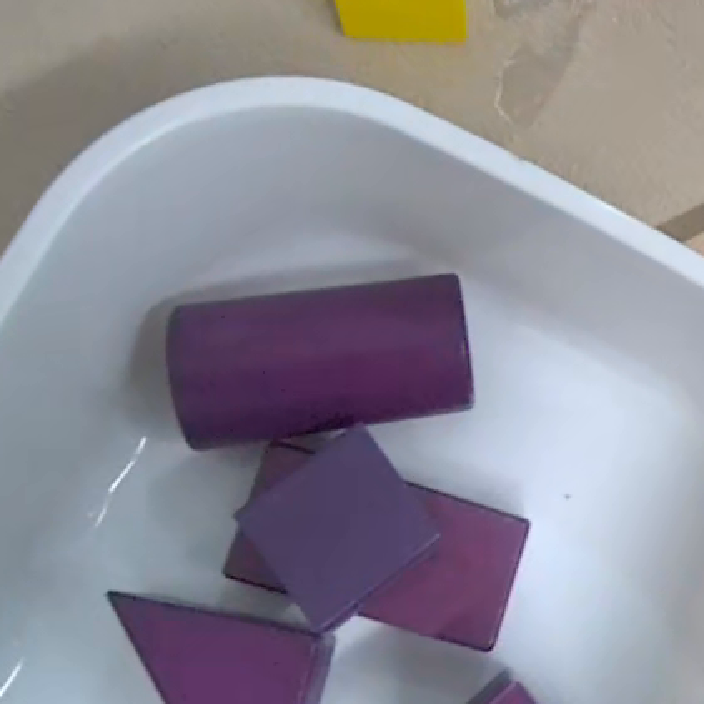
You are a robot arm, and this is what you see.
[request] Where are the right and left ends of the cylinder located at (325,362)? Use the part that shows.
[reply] (468,341) and (169,385)
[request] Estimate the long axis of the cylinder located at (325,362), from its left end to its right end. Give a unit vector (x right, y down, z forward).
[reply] [0.99, -0.15, -0.07]
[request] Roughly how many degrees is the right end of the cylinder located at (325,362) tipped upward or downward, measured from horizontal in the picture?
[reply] 8 degrees up
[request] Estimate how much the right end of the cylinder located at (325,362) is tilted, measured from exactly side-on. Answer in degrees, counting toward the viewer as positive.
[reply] 6
